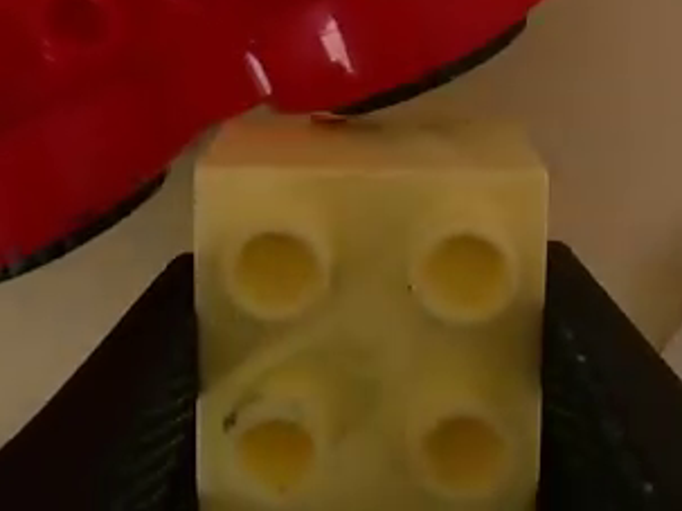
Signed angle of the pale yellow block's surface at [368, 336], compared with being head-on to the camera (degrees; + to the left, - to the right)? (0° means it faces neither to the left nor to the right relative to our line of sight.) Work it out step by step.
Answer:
Normal (right, down, forward): x=0.00, y=0.25, z=-0.97
Result: -2
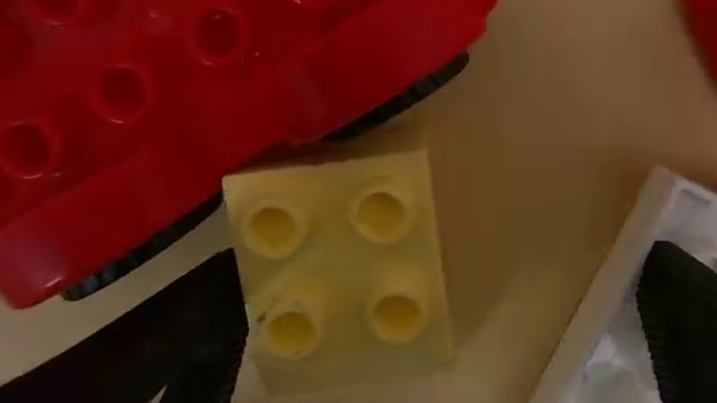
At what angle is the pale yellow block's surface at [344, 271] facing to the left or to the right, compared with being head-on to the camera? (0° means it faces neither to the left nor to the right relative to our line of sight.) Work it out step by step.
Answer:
Normal (right, down, forward): x=-0.11, y=0.29, z=-0.95
Result: to the left by 8 degrees
